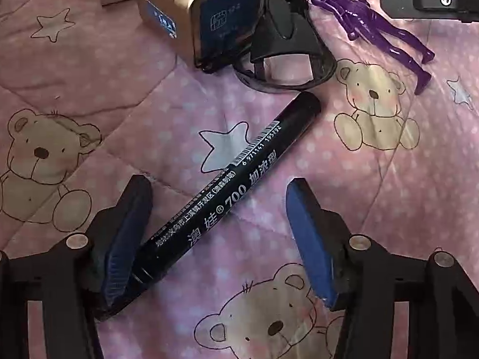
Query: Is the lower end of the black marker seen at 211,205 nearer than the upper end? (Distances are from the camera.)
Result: yes
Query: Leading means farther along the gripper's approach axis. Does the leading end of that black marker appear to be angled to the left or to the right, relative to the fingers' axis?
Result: right
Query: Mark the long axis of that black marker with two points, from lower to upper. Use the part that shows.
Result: 102,307 and 313,94
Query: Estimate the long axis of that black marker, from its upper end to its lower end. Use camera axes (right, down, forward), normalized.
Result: (-0.65, 0.70, -0.30)
